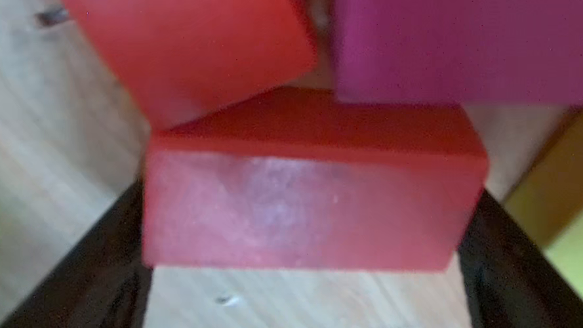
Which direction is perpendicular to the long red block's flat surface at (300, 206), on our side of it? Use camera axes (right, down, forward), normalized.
x=0.05, y=0.71, z=-0.70

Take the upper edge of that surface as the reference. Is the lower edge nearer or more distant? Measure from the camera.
More distant.

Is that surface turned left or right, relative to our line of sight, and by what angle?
6° right.

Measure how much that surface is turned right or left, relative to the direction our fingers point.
4° right.

